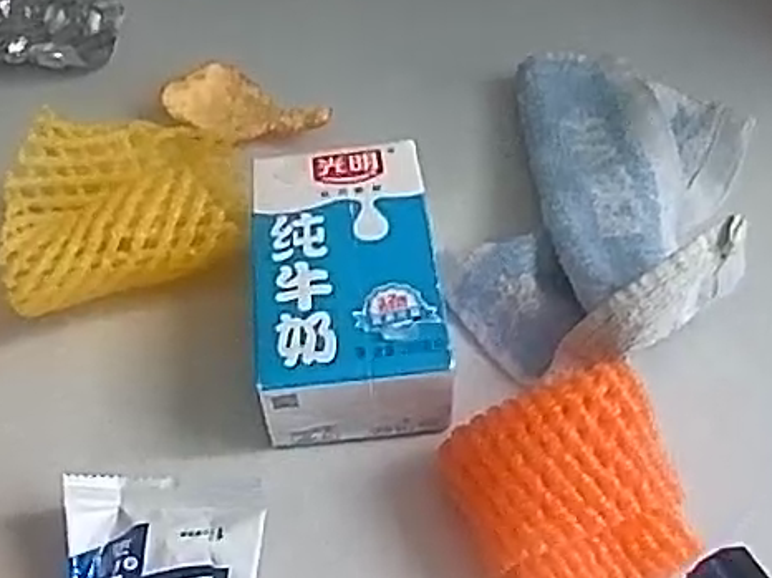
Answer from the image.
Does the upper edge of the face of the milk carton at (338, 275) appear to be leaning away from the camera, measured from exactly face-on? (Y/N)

Y

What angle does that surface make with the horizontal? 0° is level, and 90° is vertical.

1 degree

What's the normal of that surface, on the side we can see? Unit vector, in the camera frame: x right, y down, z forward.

x=-0.05, y=-0.61, z=-0.79

